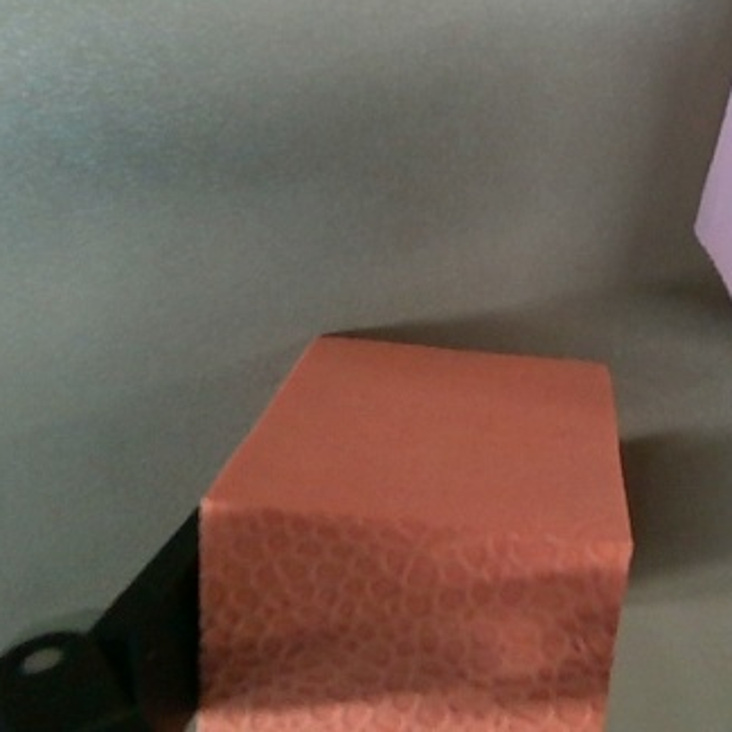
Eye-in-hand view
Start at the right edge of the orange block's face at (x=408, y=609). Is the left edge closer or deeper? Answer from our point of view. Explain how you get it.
Normal (right, down, forward): (-0.19, 0.38, -0.91)
Result: deeper
